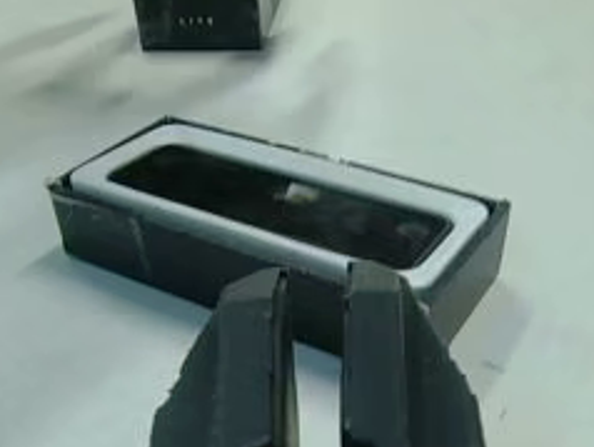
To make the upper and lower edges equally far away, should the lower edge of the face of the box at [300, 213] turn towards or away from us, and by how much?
Turn it 60 degrees away from us.
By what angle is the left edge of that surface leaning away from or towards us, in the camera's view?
2 degrees away.
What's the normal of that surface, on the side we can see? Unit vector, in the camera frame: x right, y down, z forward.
x=-0.02, y=-0.86, z=-0.52
